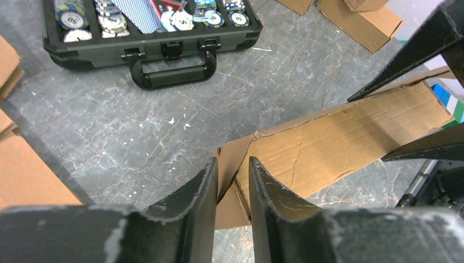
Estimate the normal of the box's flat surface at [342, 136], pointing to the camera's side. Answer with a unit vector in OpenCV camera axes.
[0.24, -0.34, -0.91]
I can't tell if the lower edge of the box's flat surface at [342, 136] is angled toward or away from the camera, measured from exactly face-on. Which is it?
toward
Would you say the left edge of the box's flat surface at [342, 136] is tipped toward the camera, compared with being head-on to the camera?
yes
